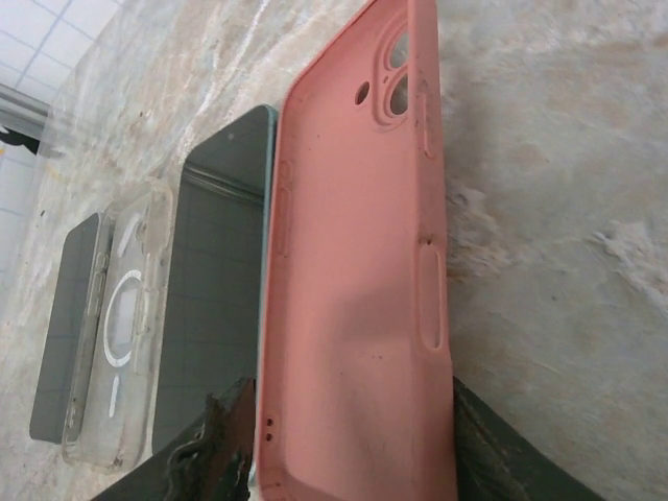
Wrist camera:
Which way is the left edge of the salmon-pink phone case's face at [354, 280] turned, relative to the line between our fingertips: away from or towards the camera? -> away
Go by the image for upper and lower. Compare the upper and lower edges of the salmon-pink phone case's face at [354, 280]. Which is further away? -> upper
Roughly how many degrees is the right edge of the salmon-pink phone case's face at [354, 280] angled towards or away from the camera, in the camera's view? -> towards by 48°
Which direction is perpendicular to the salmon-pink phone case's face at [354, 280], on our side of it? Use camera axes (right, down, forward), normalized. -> [-0.76, -0.19, -0.62]
